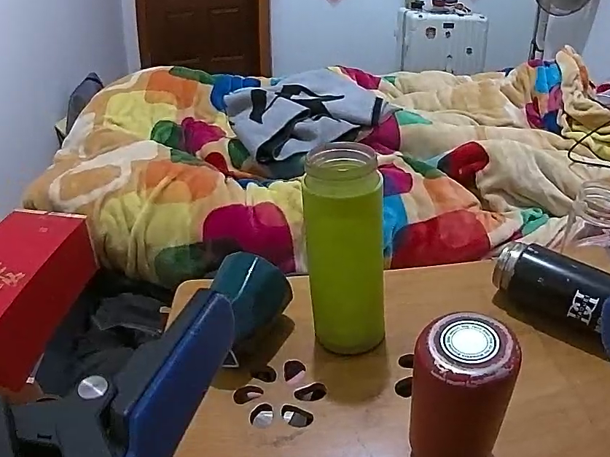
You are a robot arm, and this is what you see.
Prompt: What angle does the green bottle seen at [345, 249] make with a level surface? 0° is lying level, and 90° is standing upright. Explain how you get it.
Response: Ends: upper [345, 142]; lower [348, 355]
Axis, lower to upper (right, down, forward): (-0.04, -0.86, -0.51)
Up: (-0.07, -0.85, -0.53)
Result: 88 degrees

